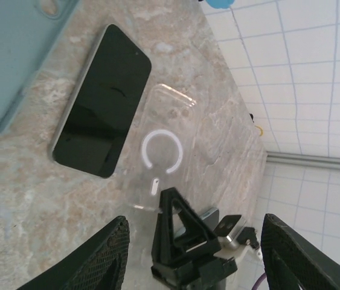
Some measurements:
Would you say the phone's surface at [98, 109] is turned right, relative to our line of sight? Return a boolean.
true
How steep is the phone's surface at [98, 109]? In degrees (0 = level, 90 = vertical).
2 degrees
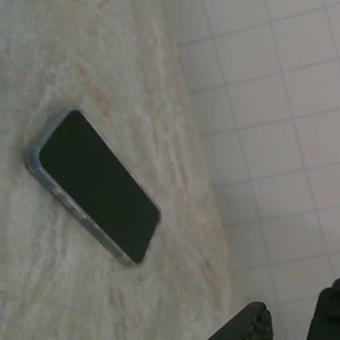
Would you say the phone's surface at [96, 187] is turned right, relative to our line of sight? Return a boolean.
true
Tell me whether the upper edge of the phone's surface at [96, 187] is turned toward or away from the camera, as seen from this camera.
away from the camera
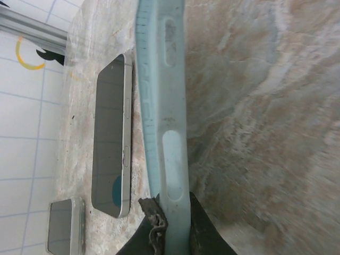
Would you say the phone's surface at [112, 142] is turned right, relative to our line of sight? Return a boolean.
false
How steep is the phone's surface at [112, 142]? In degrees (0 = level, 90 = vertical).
1 degree
